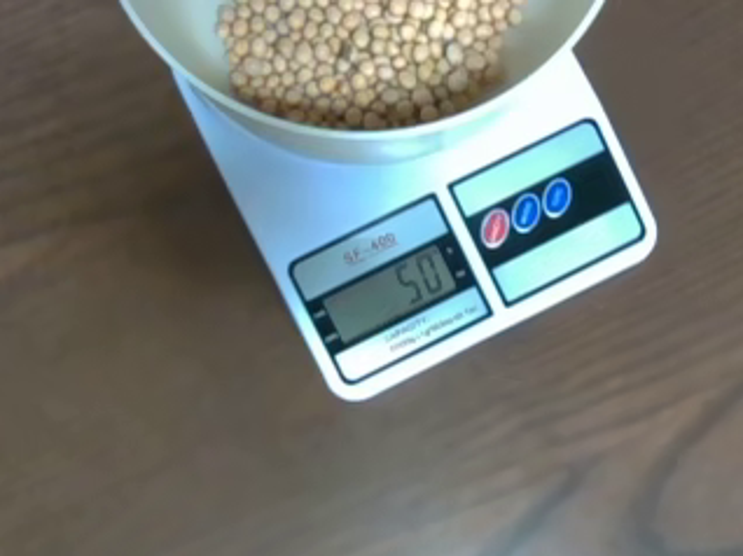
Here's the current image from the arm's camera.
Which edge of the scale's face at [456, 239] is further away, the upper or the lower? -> The upper edge
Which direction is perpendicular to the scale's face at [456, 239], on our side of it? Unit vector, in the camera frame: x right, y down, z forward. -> (0.04, -0.14, -0.99)
